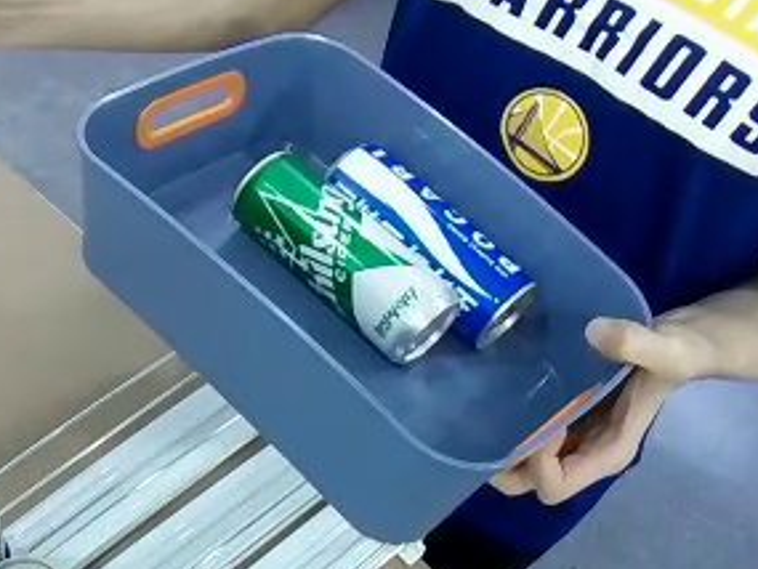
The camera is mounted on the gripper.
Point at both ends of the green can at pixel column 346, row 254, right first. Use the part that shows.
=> column 436, row 343 and column 254, row 168
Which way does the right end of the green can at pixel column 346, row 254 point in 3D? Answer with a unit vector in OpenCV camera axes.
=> x=0.68, y=0.68, z=-0.27
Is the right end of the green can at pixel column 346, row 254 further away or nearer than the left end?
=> nearer
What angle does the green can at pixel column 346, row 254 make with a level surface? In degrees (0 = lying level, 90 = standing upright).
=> 6°
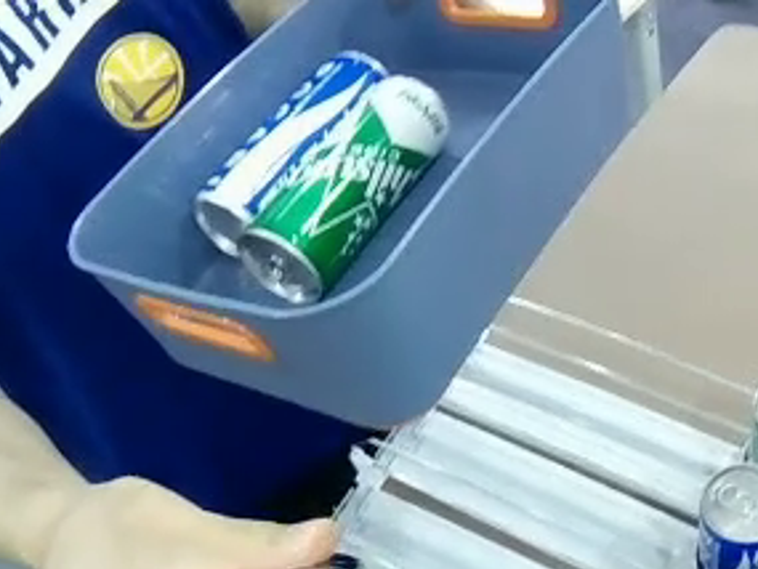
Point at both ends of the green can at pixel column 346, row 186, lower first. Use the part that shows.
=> column 267, row 288 and column 429, row 87
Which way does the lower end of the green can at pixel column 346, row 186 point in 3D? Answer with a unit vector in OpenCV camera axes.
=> x=-0.54, y=0.75, z=-0.37
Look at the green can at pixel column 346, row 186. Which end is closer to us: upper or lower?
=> the lower end
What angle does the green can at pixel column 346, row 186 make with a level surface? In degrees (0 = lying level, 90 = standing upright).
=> 4°
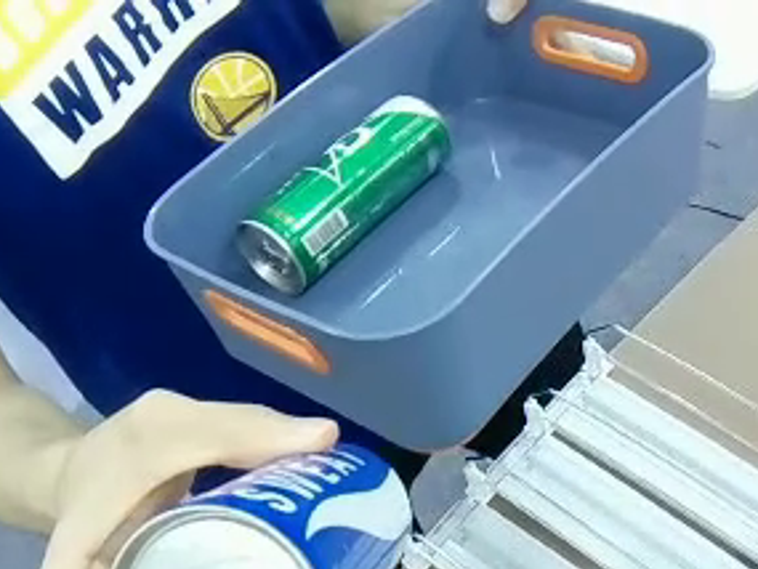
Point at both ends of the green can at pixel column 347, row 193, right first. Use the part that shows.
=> column 442, row 116 and column 255, row 274
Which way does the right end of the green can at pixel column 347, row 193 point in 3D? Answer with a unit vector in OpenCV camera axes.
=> x=0.66, y=-0.63, z=0.40
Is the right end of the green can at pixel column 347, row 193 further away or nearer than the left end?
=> further away
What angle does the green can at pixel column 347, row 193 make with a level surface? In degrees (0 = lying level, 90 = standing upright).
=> 3°
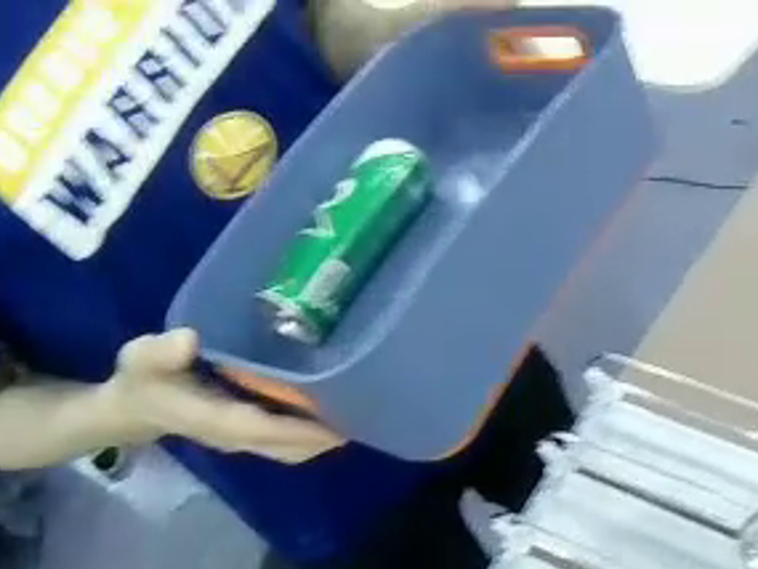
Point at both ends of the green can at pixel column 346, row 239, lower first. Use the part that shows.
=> column 278, row 333 and column 418, row 148
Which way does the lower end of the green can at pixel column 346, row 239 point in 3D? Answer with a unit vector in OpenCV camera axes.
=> x=-0.55, y=0.78, z=-0.30
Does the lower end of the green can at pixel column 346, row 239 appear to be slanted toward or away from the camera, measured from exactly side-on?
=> toward the camera
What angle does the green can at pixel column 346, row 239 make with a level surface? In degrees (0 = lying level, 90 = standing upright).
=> 0°
